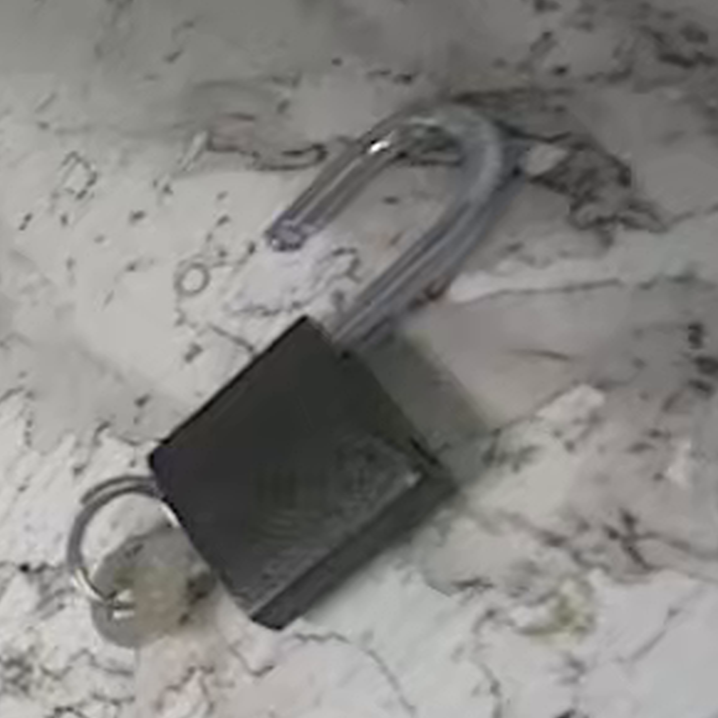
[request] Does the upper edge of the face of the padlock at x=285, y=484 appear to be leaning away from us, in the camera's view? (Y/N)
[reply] Y
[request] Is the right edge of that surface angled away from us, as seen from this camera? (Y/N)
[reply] N
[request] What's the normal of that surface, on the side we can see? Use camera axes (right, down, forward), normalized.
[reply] [-0.46, -0.39, -0.80]
